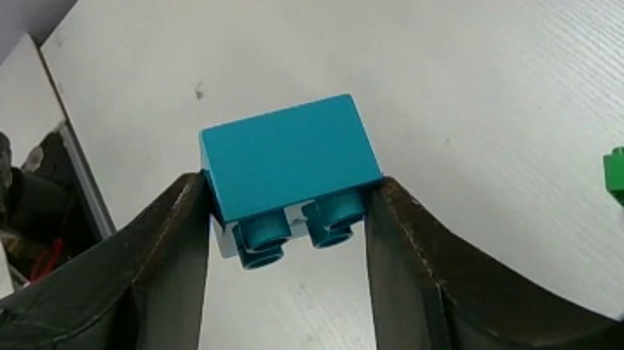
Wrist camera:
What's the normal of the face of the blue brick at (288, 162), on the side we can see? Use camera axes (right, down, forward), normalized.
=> x=0.07, y=-0.35, z=-0.93
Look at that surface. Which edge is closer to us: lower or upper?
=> the lower edge
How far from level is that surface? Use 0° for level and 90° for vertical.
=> 39°
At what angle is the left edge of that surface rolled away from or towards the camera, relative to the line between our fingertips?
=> towards the camera by 3°
